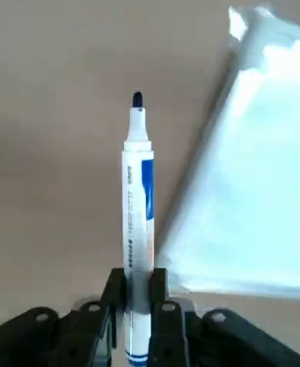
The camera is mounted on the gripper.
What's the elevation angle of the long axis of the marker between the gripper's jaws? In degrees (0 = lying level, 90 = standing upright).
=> 20°
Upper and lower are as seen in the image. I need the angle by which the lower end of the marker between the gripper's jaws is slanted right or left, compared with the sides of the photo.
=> 0°
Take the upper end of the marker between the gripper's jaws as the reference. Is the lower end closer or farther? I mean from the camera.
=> farther
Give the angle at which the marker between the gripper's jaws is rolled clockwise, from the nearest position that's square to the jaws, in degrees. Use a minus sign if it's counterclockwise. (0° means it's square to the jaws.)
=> 1
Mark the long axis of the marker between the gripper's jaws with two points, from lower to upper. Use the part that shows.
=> 139,366 and 137,92
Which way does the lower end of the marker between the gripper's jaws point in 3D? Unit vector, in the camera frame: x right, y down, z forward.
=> [0.00, 0.99, 0.14]
